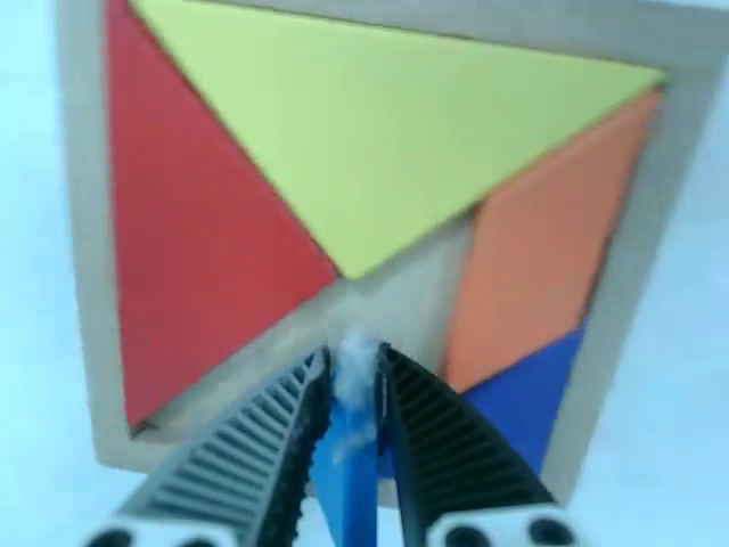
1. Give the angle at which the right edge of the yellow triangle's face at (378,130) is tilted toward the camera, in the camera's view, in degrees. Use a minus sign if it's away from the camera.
4
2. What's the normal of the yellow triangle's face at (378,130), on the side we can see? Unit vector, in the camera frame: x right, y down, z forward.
(-0.09, 0.32, -0.94)
